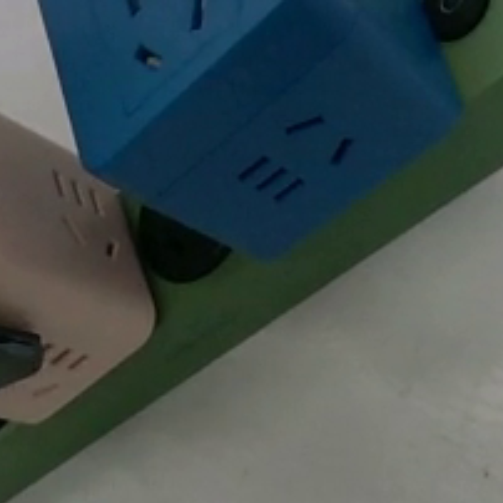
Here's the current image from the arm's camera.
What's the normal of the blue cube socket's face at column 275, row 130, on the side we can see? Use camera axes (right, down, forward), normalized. [0.26, 0.79, -0.56]
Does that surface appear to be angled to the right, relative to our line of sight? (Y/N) Y
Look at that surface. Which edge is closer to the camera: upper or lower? The upper edge.
